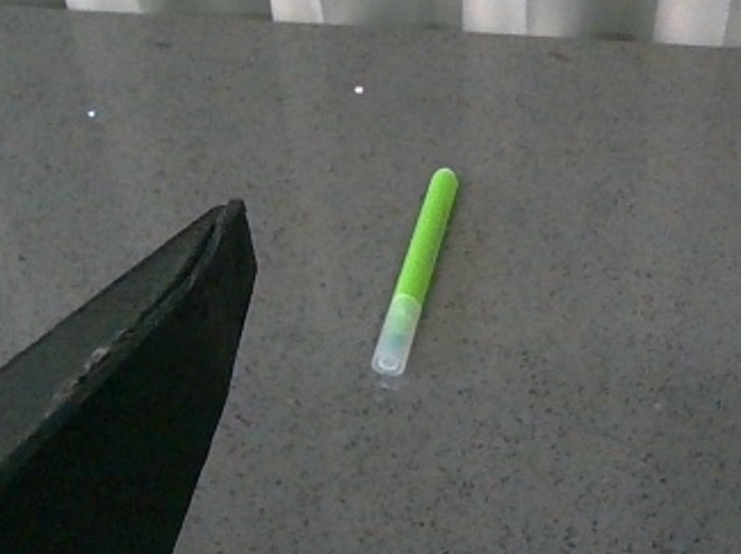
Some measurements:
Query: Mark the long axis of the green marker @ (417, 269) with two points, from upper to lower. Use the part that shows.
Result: (447, 169) and (384, 375)
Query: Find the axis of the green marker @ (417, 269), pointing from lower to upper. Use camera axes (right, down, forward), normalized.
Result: x=0.26, y=-0.74, z=0.62
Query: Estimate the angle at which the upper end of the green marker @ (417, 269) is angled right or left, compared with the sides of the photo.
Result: Right by 17°.
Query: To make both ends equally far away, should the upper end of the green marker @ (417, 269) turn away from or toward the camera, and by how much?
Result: Turn it toward the camera by 40°.
